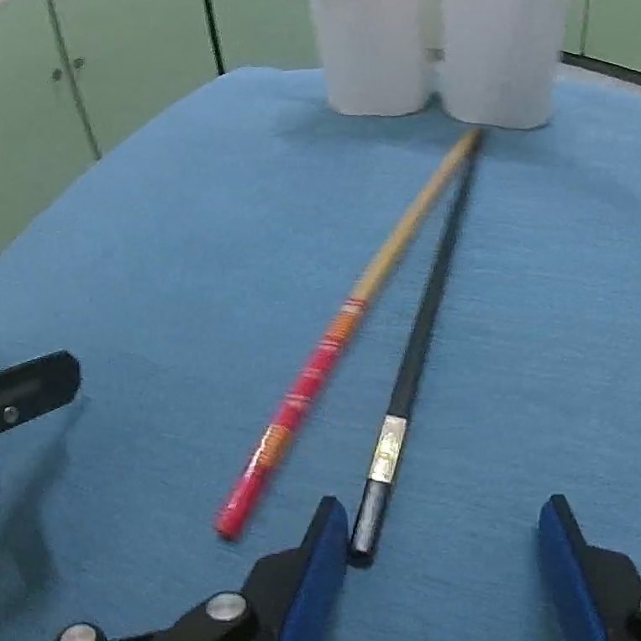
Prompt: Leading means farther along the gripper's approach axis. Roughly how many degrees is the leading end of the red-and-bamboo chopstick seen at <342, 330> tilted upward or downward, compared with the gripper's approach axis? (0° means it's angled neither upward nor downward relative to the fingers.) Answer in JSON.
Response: {"direction": "up", "degrees": 38}

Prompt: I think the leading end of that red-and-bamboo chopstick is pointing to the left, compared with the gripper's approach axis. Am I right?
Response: no

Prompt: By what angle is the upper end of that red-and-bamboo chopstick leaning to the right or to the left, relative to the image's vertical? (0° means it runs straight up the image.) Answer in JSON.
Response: {"direction": "right", "degrees": 32}

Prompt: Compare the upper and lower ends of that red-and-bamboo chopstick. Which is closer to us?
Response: lower

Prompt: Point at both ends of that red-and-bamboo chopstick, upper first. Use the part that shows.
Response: <476, 129> and <223, 539>

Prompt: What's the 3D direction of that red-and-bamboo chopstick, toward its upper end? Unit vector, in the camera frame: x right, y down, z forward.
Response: [0.45, -0.69, 0.57]

